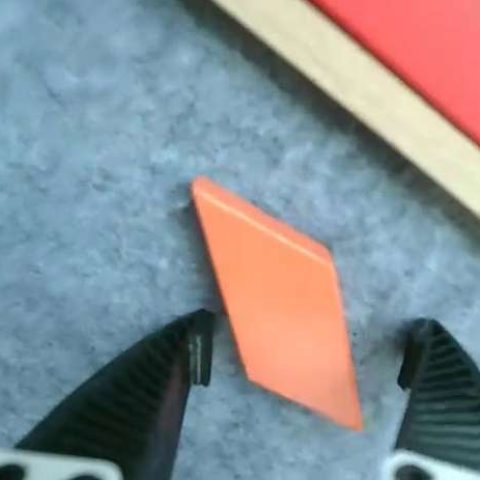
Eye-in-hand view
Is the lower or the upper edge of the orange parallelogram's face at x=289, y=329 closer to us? Upper.
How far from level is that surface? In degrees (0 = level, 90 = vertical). 1°.
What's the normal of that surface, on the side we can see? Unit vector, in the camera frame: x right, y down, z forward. [-0.02, 0.41, -0.91]
